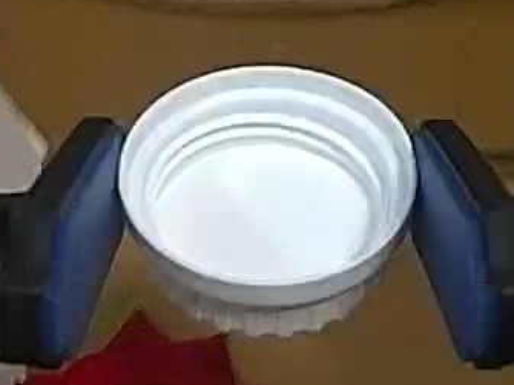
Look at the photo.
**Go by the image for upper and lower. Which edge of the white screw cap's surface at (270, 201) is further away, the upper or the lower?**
the upper edge

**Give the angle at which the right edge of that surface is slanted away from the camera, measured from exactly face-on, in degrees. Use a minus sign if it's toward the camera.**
1

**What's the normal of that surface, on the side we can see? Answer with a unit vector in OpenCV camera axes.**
x=0.01, y=-0.44, z=-0.90

